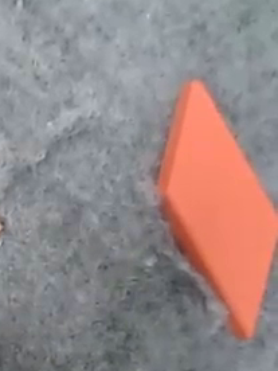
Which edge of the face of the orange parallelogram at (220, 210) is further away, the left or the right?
Right
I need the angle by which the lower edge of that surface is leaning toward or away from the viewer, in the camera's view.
Toward by 4 deg
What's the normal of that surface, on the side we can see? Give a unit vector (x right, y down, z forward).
[0.52, -0.10, -0.85]
